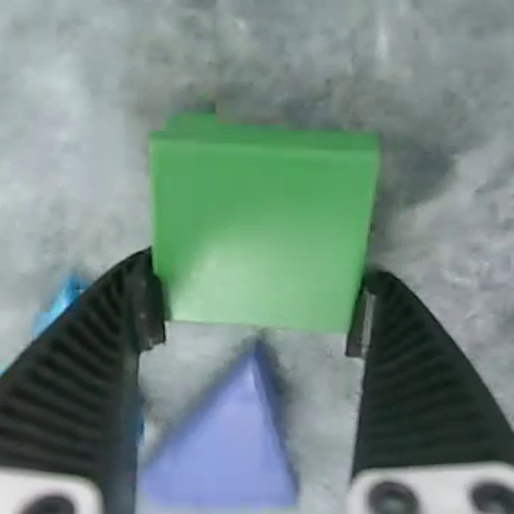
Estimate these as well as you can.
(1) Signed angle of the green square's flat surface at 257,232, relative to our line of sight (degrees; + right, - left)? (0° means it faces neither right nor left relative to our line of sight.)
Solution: -5
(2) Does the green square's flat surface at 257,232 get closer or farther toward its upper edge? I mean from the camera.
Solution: Closer.
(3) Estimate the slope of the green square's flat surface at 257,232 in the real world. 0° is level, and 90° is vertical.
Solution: 2 degrees.
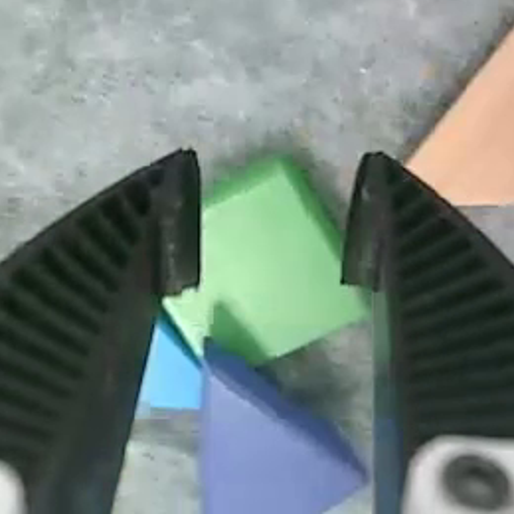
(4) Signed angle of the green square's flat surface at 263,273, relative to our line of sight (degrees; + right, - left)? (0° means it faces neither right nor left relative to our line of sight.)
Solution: -6
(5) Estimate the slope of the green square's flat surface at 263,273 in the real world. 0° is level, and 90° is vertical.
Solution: 1 degree.
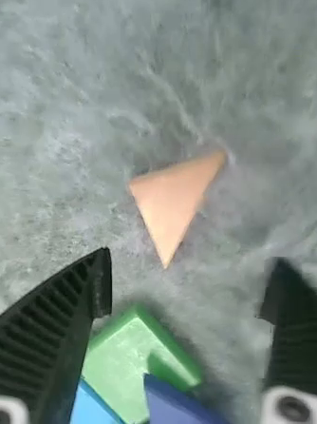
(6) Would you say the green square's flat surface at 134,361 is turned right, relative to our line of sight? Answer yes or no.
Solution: No.
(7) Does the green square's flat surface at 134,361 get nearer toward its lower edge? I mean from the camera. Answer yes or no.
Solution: No.
